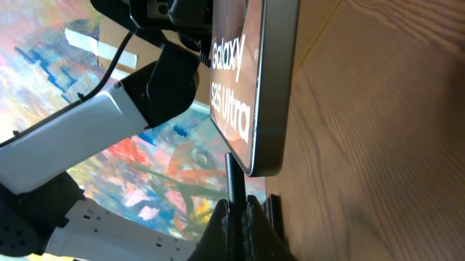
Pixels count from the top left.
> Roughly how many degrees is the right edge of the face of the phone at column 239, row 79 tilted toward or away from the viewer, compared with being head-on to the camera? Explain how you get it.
Normal (right, down, forward): (-0.97, 0.02, -0.24)
Result: Toward by 75°
